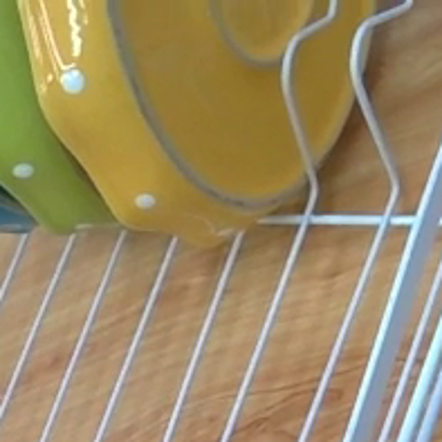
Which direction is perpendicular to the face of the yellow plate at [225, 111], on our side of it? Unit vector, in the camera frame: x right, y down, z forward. x=0.81, y=0.09, z=-0.57
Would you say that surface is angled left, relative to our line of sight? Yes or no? No.
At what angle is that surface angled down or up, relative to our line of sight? 3° down.
